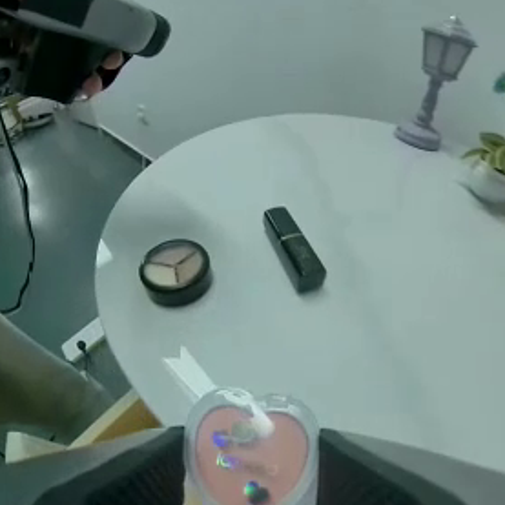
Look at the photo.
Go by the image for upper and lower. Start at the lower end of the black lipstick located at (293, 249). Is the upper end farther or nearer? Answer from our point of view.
farther
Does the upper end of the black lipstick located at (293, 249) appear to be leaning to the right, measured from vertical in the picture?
nope
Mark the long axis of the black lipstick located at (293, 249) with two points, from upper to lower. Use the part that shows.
(269, 208) and (316, 290)
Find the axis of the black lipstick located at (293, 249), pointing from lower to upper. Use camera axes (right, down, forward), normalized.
[-0.31, -0.70, 0.65]
